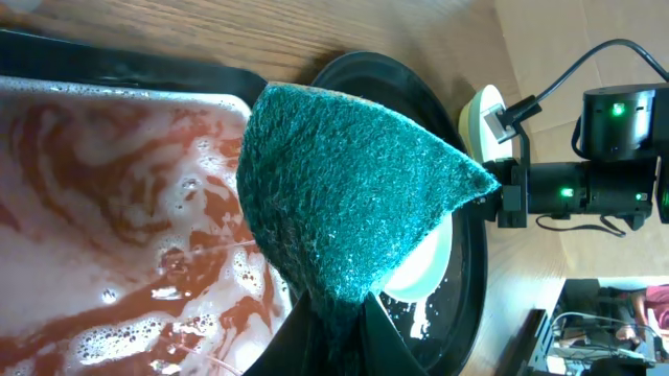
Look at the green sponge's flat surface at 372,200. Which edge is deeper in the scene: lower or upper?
The upper edge.
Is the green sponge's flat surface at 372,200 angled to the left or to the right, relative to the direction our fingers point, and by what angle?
To the right by 14°.
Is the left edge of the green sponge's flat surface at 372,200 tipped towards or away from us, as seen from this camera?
Towards us.
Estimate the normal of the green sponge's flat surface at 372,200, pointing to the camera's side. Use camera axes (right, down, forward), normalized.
(0.19, -0.18, -0.97)
